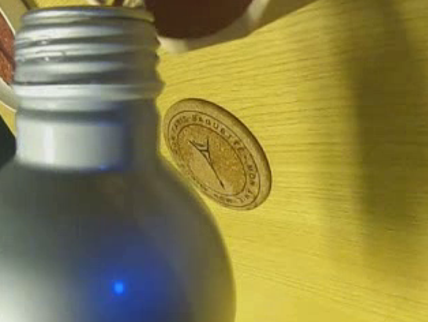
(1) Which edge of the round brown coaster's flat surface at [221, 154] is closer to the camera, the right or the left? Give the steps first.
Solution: Normal (right, down, forward): (-0.63, 0.51, -0.58)
Result: right
